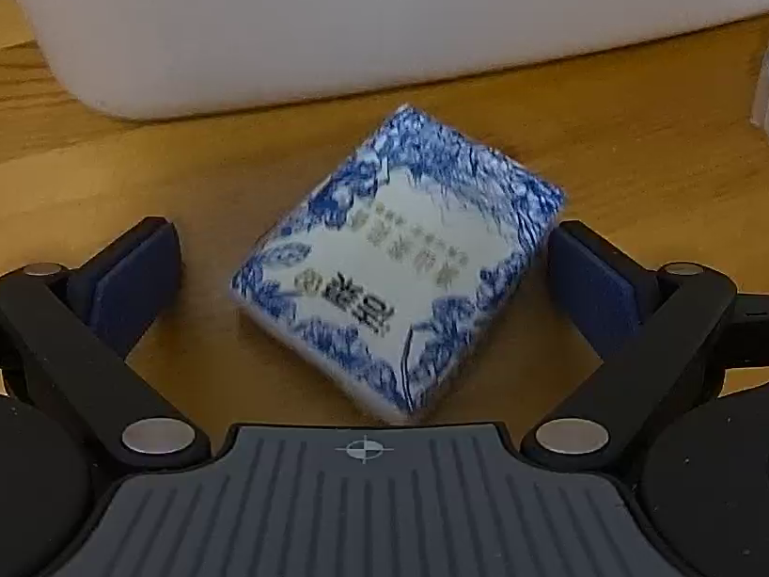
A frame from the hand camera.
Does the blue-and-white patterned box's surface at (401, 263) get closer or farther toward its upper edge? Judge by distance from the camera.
Farther.
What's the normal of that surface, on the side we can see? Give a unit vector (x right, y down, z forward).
[-0.04, -0.42, -0.91]
